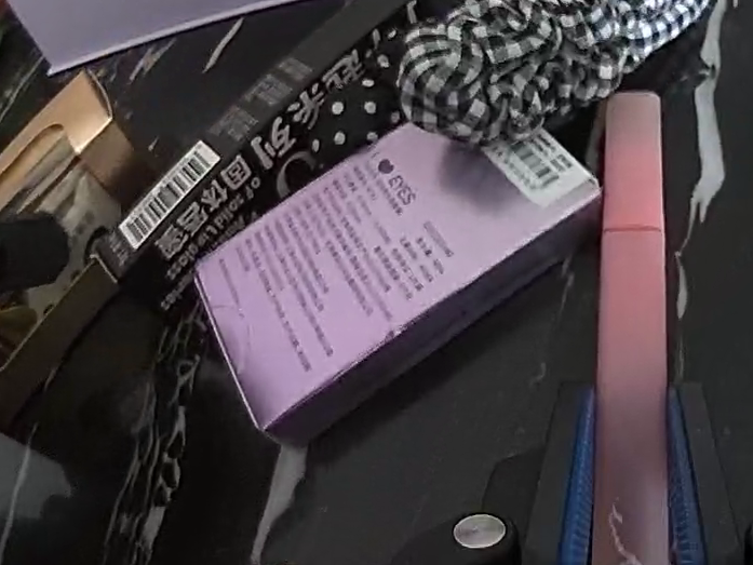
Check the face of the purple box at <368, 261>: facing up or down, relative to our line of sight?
up
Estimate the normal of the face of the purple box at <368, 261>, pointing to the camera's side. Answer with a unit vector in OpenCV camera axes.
x=-0.36, y=-0.46, z=-0.81
